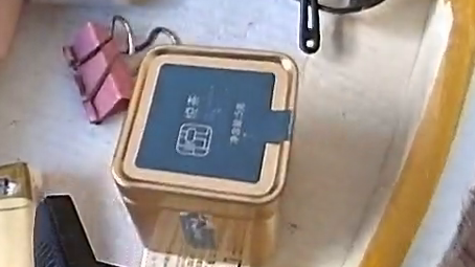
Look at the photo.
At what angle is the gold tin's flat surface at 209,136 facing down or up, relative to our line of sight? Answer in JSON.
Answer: {"direction": "up", "degrees": 29}
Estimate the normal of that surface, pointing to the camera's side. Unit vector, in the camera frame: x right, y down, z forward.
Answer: [-0.04, -0.49, -0.87]
